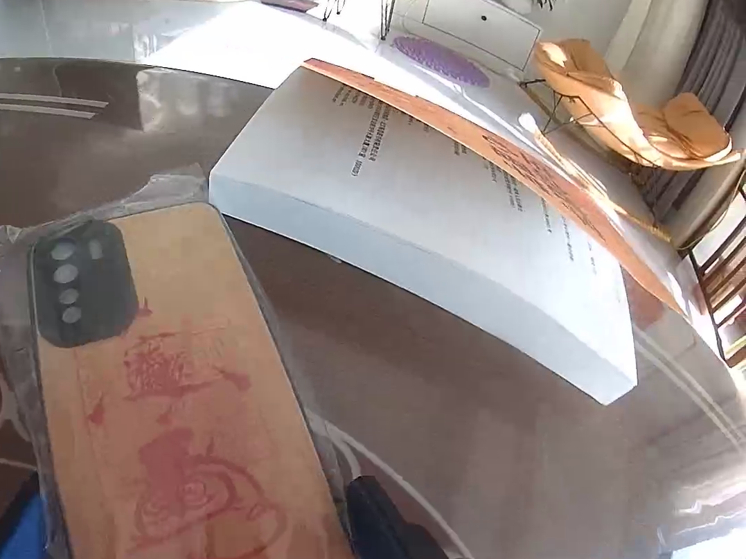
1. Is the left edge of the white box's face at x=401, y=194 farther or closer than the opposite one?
closer
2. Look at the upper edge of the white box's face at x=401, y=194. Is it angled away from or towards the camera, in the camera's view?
away
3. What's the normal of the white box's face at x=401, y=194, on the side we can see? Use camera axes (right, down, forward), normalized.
x=0.31, y=-0.57, z=-0.76
